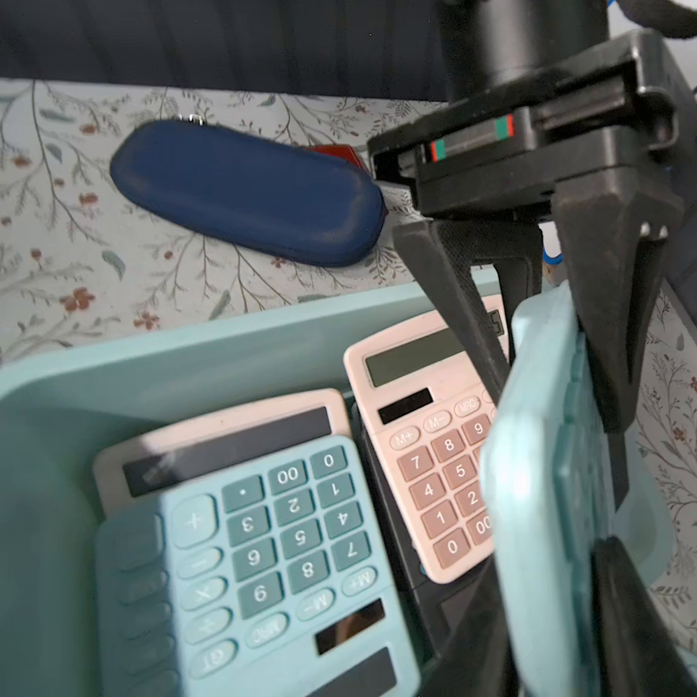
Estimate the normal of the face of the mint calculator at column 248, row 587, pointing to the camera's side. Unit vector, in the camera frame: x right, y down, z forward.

x=-0.05, y=-0.45, z=-0.89

